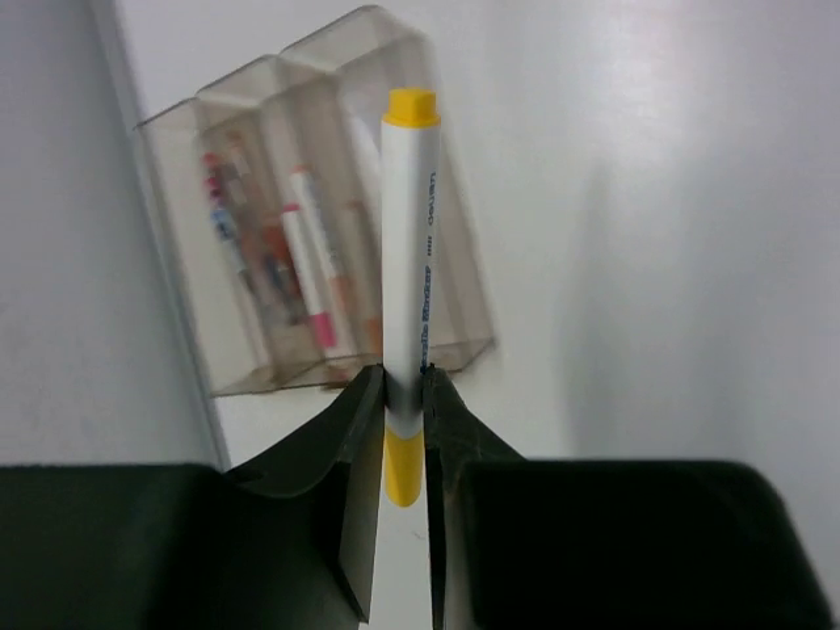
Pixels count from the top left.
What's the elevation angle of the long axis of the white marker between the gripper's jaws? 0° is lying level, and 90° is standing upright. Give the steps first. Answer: Ends: upper x=410, y=88; lower x=405, y=505
Axis, lower to upper (right, down, forward): [0.02, -0.86, -0.52]
Up: [-0.44, 0.24, -0.86]
Result: 13 deg
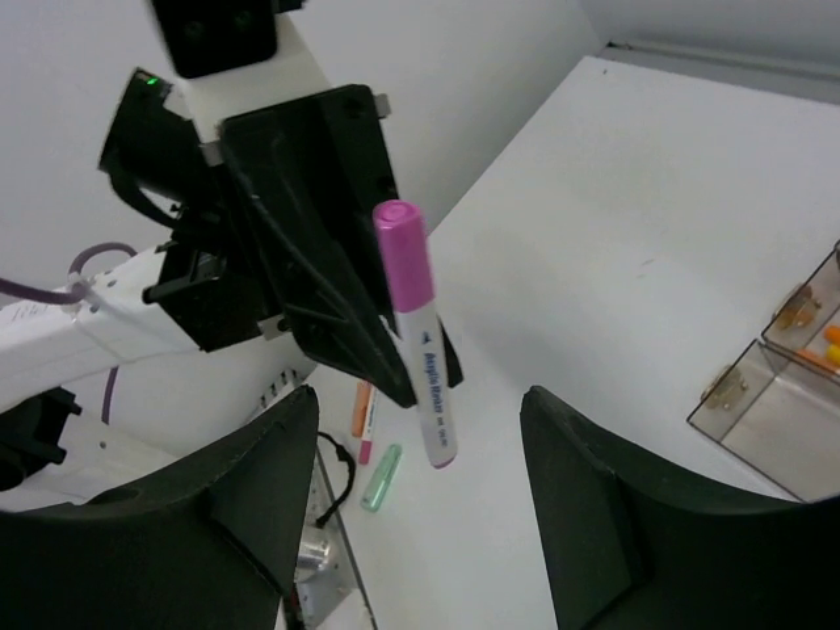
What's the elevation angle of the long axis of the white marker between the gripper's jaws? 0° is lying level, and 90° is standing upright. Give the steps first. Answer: Ends: upper x=396, y=200; lower x=445, y=467
Axis, lower to upper (right, down, forward): [-0.13, -0.73, -0.67]
Up: [-0.66, -0.45, -0.60]
Result: 55 deg
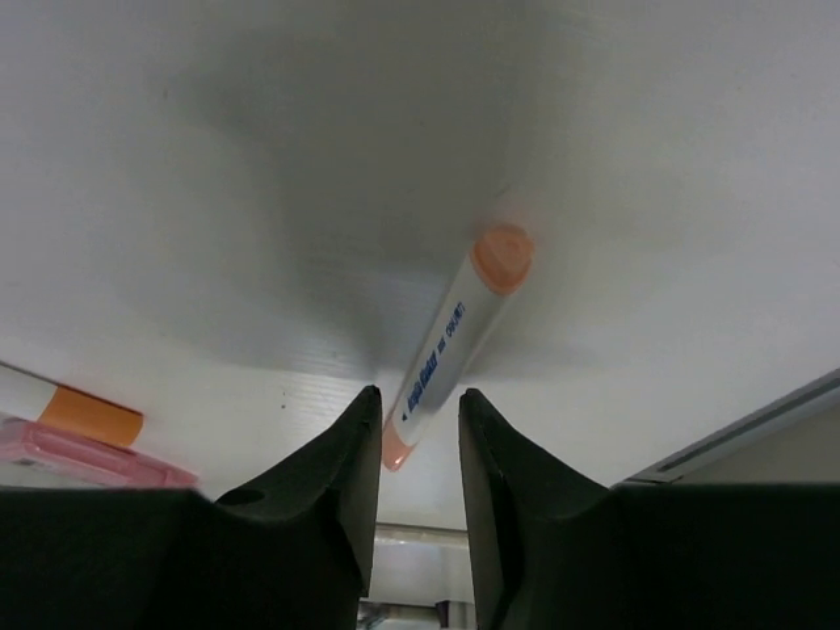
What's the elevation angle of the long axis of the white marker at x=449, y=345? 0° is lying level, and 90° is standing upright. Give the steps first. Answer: Ends: upper x=516, y=227; lower x=381, y=464
Axis, lower to upper (right, down, forward): [0.24, -0.55, -0.80]
Up: [-0.03, 0.82, -0.57]
Result: 0 deg
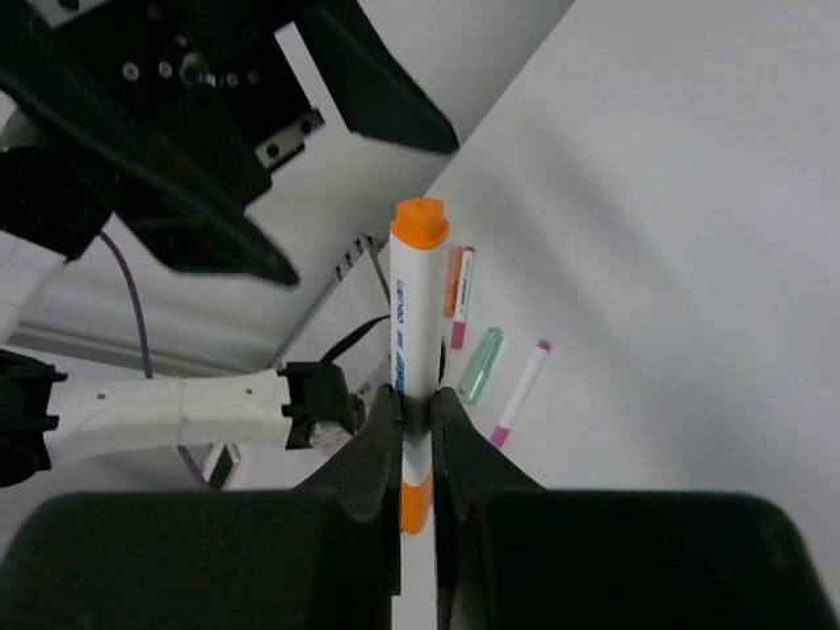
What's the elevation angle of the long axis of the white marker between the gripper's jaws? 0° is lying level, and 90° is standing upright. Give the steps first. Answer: Ends: upper x=420, y=198; lower x=416, y=533
Axis, lower to upper (right, down, forward): [0.01, -0.80, -0.60]
Up: [-0.75, -0.27, -0.61]
Result: 35 deg
